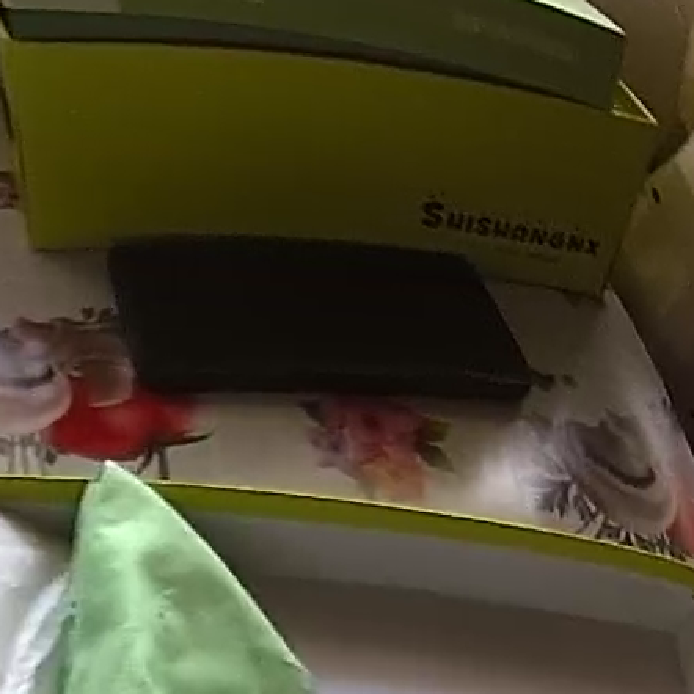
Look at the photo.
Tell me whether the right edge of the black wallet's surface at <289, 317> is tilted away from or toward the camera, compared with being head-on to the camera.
away
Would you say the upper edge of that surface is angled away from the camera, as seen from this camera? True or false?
true
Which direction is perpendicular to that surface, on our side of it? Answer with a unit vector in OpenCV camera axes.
x=0.23, y=-0.72, z=-0.66
